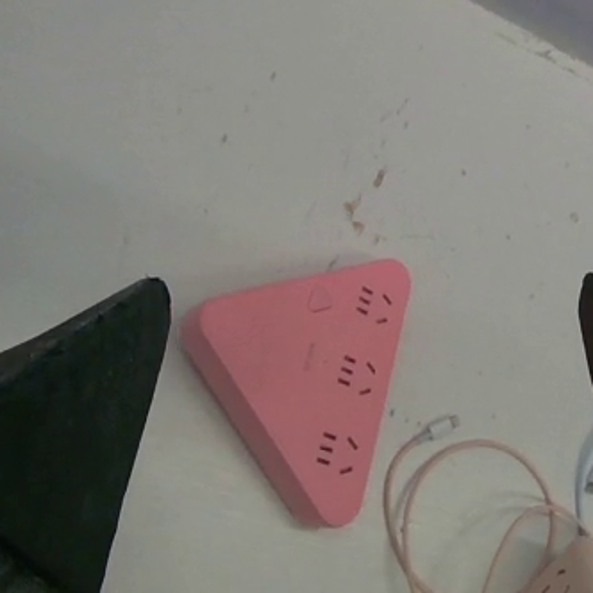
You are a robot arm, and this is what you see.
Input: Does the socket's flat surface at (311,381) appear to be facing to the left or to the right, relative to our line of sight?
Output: Right.
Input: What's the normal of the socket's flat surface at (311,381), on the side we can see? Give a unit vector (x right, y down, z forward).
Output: [0.42, -0.21, -0.88]
